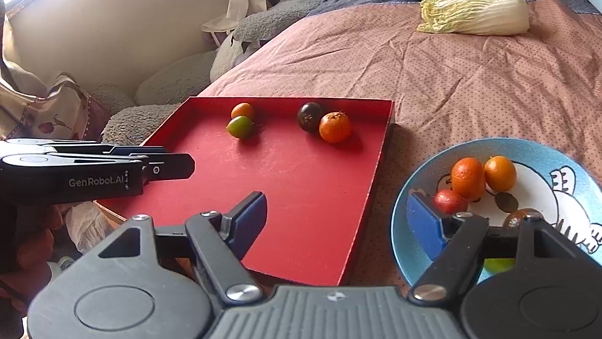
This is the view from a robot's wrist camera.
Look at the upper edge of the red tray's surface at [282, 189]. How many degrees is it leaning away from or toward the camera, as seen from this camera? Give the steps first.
Normal (right, down, forward): (-0.26, -0.67, -0.70)
Result: Away from the camera by 41°
